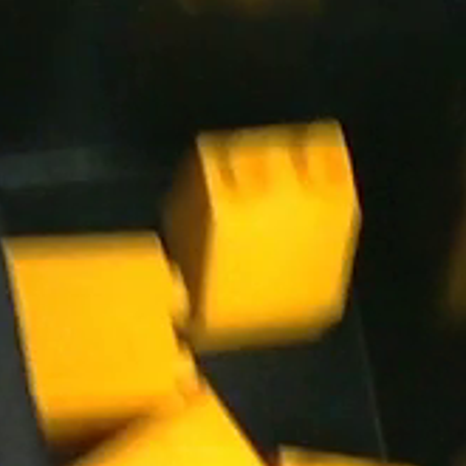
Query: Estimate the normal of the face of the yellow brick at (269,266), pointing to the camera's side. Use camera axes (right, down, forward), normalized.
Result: x=0.34, y=0.42, z=-0.84
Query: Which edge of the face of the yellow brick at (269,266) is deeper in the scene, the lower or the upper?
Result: lower
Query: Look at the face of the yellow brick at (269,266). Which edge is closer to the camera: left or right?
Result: left
